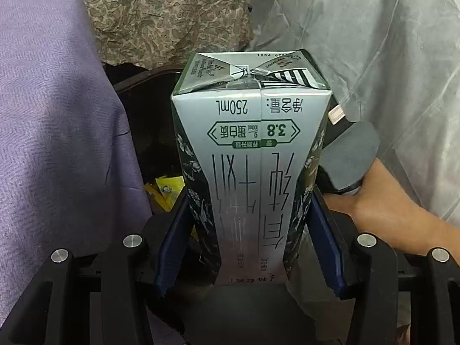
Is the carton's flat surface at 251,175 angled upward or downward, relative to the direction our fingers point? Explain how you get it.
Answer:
Normal (right, down, forward): (-0.02, 0.60, -0.80)
Fingers: (0.06, -0.43, 0.90)
Result: down
